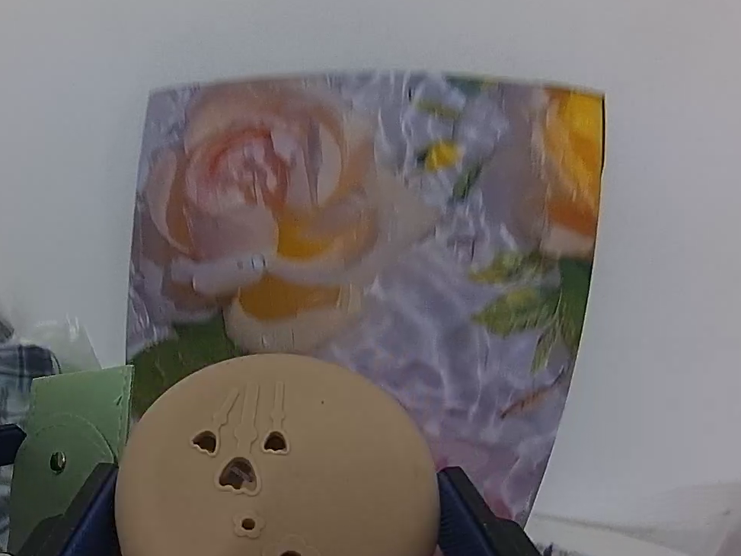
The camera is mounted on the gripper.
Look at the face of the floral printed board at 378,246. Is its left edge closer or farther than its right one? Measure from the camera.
farther
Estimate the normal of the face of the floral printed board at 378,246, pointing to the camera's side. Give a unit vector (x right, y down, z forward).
x=-0.28, y=0.02, z=-0.96
